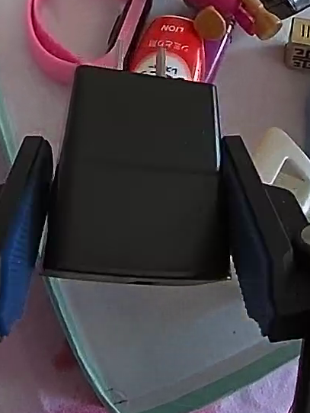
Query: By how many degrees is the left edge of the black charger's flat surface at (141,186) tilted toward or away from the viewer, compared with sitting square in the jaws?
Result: 7 degrees toward.
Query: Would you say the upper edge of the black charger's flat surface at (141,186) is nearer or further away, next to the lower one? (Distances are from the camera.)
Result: Further away.
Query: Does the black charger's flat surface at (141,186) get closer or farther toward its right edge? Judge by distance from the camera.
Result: Farther.
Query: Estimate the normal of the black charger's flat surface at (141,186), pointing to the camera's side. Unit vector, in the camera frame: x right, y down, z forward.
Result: [0.19, -0.20, -0.96]
